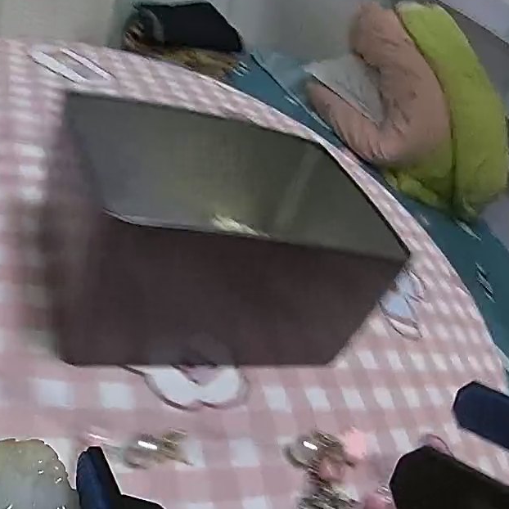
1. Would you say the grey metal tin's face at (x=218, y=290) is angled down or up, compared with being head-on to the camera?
Down
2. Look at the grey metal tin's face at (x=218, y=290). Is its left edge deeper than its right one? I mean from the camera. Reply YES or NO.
NO
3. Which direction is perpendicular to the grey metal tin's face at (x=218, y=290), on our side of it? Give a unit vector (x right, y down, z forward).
x=0.38, y=0.67, z=-0.64
